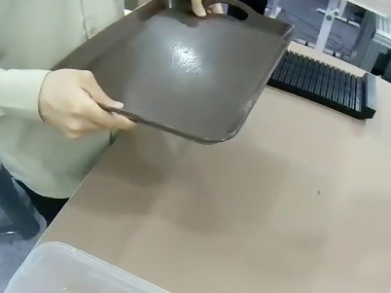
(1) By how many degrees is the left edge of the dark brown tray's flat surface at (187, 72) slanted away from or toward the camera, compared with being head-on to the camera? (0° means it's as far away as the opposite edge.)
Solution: 0°.
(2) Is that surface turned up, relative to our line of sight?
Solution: Yes.
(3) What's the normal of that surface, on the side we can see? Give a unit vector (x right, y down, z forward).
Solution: [0.02, -0.72, -0.70]
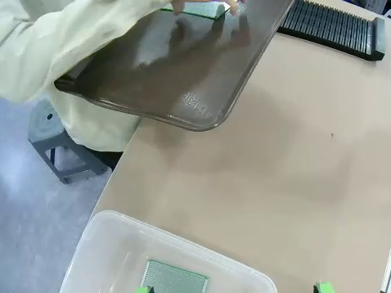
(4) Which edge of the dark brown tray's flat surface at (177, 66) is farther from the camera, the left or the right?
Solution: Left.
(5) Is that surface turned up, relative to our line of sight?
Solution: Yes.
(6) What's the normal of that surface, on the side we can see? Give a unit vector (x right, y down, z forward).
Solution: [-0.16, -0.52, -0.84]
